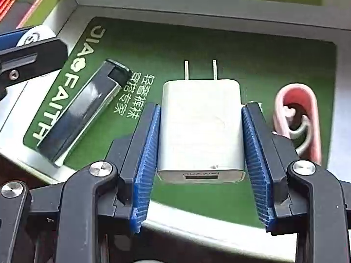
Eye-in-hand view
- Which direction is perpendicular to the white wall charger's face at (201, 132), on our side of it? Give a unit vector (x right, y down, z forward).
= [-0.09, -0.32, -0.94]
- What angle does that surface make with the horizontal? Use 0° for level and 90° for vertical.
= 9°.
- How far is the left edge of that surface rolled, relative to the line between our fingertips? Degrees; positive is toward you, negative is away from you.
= -1
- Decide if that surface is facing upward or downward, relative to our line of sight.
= Up.
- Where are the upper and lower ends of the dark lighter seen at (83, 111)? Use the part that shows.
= (122, 63) and (45, 158)
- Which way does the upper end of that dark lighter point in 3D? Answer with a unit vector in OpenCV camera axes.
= [0.57, -0.81, 0.16]
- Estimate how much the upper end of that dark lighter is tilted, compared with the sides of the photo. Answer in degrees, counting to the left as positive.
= -39
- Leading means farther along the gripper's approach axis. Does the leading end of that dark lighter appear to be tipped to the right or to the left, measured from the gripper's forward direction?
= Right.
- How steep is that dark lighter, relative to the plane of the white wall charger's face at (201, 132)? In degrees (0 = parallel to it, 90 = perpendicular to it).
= 4°.
